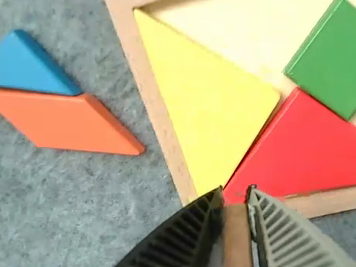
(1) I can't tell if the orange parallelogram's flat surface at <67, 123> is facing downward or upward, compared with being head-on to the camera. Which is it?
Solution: down
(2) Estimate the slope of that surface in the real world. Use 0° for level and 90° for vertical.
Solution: 3 deg
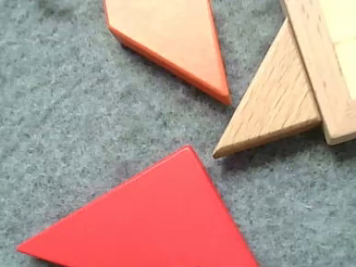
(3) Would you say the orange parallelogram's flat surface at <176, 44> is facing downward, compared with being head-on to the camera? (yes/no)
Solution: no
